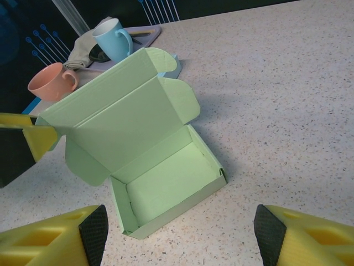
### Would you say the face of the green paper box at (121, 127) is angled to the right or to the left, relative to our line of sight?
To the right

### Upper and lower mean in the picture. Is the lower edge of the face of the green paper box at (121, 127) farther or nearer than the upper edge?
Farther

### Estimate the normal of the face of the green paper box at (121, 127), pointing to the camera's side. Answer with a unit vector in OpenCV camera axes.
x=0.42, y=0.54, z=-0.73

